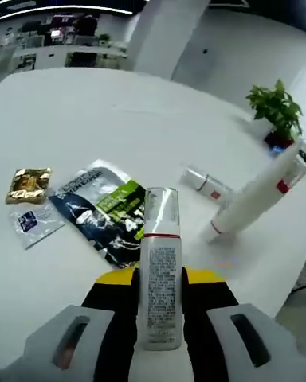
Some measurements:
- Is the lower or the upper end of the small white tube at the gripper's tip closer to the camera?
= Lower.
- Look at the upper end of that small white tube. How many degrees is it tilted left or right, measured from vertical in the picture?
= 0 degrees.
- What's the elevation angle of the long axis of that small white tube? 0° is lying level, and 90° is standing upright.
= 7 degrees.
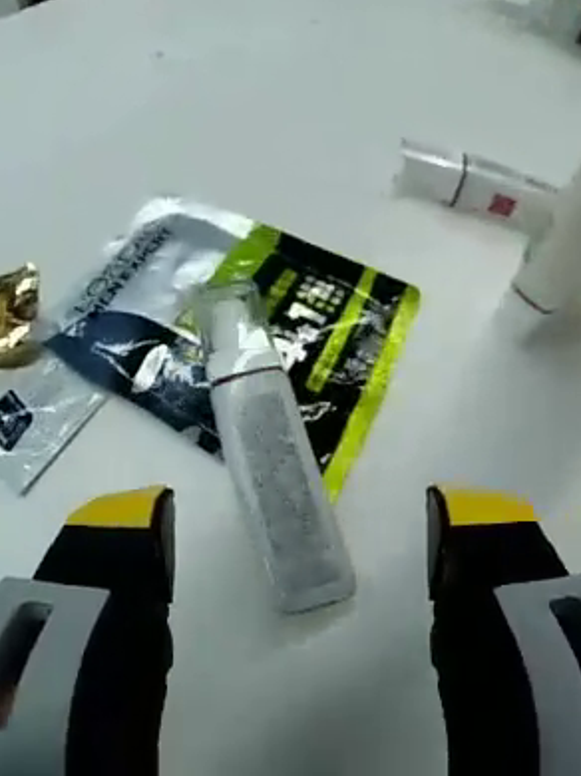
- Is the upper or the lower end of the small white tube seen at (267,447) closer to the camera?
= Lower.
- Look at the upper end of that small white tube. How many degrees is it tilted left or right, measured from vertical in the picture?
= 16 degrees left.
